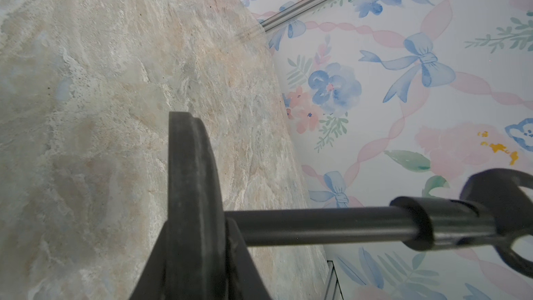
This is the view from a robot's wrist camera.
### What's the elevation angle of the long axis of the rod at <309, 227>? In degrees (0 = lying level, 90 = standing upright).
49°.

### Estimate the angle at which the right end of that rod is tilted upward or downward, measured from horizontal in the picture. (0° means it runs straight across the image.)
3° up.

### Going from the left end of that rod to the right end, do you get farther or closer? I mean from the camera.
Farther.

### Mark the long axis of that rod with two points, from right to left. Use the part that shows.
<416, 222> and <226, 231>

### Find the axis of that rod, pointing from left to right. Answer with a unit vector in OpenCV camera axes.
[0.94, -0.04, 0.35]

